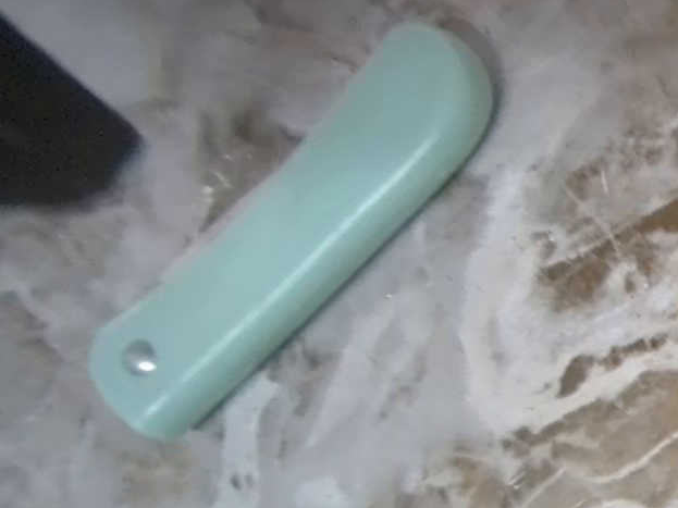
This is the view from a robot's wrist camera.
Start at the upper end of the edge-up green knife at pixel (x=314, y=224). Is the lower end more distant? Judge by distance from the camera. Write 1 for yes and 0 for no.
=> 1
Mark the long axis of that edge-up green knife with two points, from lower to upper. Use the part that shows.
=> (x=124, y=426) and (x=475, y=53)
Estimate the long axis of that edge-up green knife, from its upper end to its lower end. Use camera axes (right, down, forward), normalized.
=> x=-0.56, y=0.72, z=0.42
